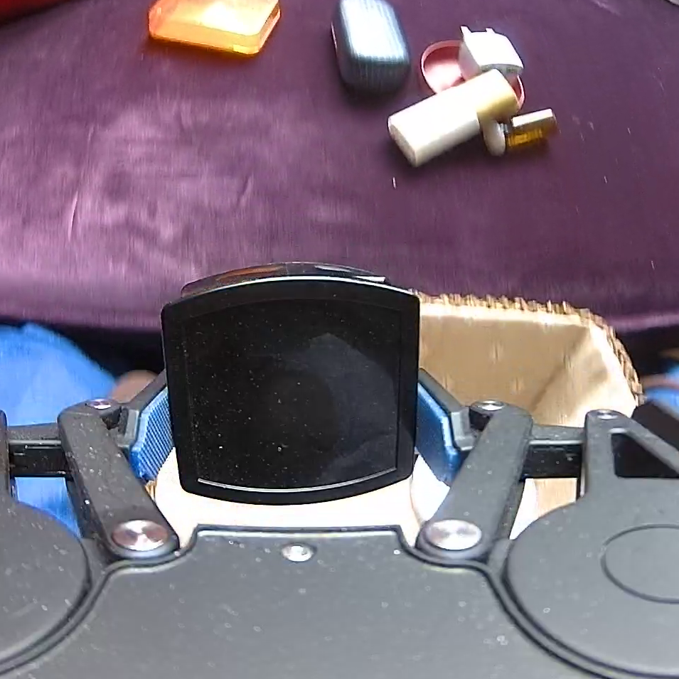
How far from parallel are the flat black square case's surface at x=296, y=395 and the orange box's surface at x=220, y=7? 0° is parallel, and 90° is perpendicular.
33°
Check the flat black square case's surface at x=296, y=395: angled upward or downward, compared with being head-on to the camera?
Downward
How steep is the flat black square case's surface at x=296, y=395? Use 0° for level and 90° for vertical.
35°
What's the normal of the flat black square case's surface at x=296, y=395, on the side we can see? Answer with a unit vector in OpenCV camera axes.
x=0.14, y=0.26, z=-0.96
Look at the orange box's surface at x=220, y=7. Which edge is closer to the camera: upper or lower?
The lower edge
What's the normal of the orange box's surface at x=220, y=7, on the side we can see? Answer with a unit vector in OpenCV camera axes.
x=0.13, y=-0.31, z=-0.94
